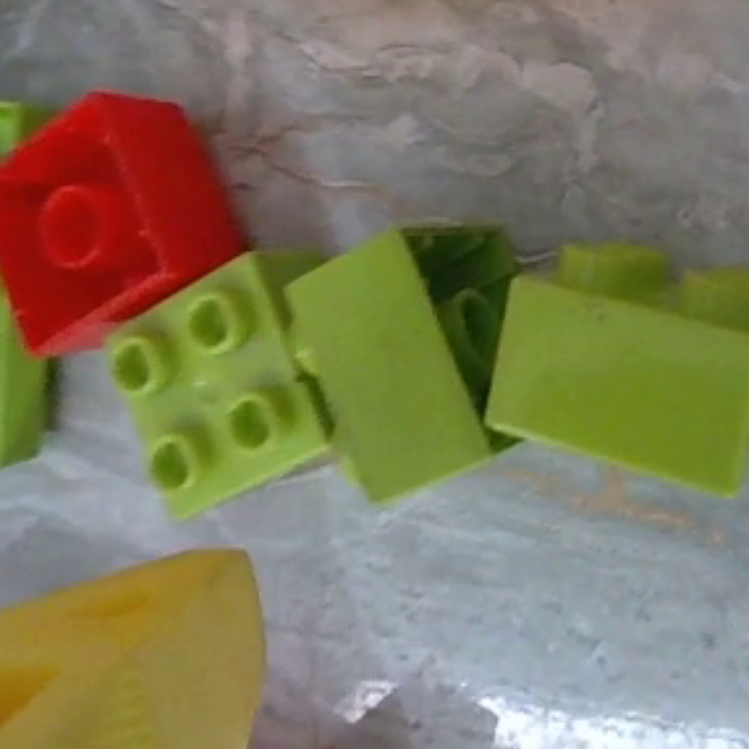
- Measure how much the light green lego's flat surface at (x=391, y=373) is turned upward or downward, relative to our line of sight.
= 8° down
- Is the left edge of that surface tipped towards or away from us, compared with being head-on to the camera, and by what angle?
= 30° away
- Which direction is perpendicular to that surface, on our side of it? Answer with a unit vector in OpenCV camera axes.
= [-0.51, 0.12, -0.85]
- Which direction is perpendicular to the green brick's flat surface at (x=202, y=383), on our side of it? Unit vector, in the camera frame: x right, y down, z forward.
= [-0.51, 0.14, -0.85]
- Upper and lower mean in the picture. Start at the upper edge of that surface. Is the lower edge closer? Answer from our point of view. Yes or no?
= No
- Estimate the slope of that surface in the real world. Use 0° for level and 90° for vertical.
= 0°
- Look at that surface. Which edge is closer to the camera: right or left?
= Right
